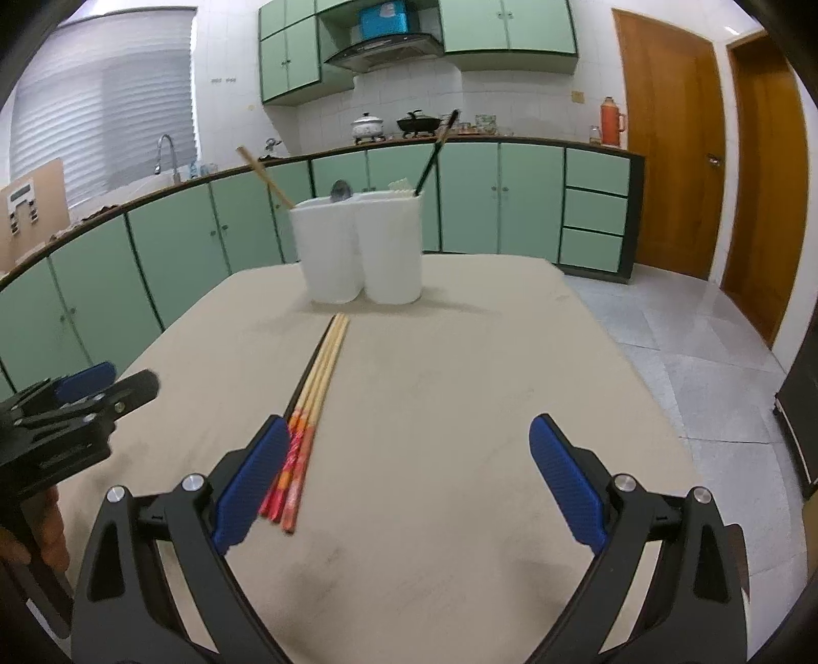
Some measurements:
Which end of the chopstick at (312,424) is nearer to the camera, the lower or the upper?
lower
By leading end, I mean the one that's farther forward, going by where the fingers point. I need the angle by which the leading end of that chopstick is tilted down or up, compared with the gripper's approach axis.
up by 17 deg
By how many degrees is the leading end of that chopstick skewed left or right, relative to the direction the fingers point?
0 deg
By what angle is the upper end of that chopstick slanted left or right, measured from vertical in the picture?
right by 16 deg
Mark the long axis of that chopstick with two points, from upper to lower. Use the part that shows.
(346,316) and (285,532)
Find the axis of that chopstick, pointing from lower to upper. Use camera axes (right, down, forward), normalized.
[0.00, -0.53, 0.85]
